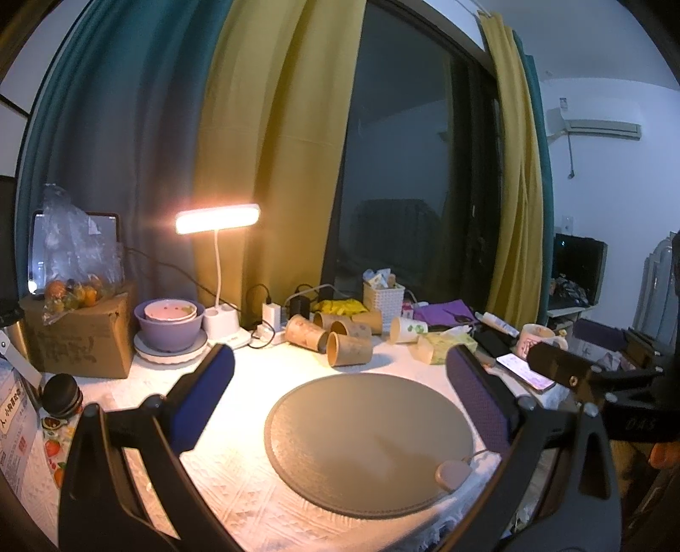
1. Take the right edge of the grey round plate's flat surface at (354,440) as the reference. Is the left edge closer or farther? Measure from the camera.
Closer.
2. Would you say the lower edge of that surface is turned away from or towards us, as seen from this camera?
Towards.
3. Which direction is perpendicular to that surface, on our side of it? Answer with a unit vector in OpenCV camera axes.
(0.08, -0.98, -0.19)
